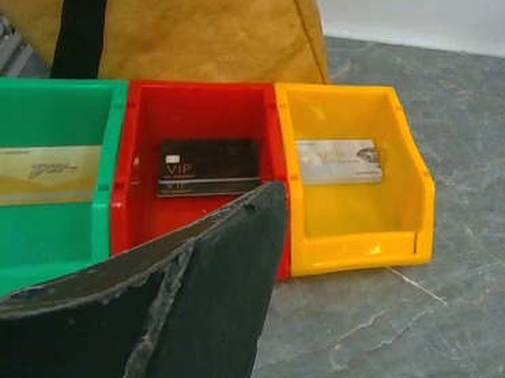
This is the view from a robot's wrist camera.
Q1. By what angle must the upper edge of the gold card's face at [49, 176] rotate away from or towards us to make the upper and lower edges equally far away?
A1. Turn it 40 degrees towards us

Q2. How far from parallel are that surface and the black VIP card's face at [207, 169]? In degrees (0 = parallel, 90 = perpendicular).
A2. 2 degrees

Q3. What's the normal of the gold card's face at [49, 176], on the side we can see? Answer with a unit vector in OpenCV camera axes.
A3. (0.02, -0.60, -0.80)

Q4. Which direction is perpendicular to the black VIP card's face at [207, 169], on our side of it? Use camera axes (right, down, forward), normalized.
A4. (0.01, -0.58, -0.81)

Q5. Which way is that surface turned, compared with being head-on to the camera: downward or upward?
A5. Up

